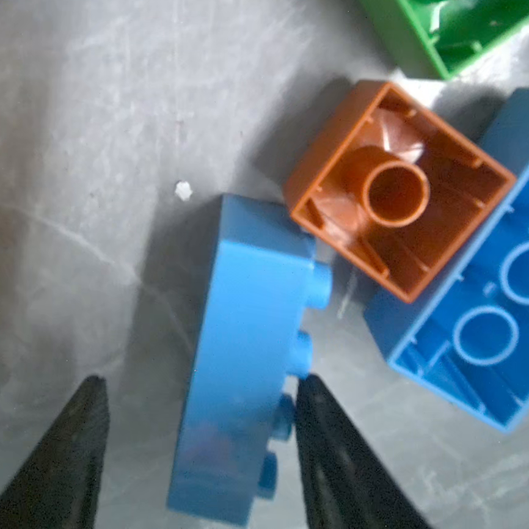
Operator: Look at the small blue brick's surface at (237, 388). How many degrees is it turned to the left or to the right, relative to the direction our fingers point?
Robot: to the left by 6°
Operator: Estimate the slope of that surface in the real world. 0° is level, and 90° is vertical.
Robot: 2°
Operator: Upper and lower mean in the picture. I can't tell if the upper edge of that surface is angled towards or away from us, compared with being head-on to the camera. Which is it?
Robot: towards us
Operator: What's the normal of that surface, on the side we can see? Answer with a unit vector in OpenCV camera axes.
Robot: (0.04, 0.45, -0.89)
